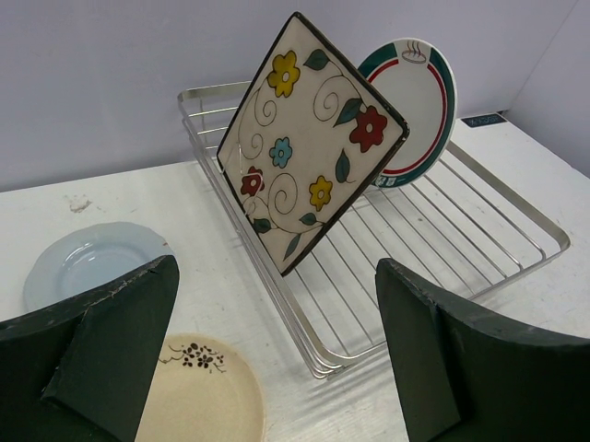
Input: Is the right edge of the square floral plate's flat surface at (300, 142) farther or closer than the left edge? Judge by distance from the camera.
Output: Closer
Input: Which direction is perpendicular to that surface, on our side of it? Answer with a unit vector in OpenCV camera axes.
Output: [-0.71, 0.00, -0.70]
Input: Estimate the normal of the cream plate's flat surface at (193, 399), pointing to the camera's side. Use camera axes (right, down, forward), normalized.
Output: [0.11, -0.67, -0.74]
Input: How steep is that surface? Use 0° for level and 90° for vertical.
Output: 2°
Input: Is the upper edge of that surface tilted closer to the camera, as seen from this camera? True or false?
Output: False
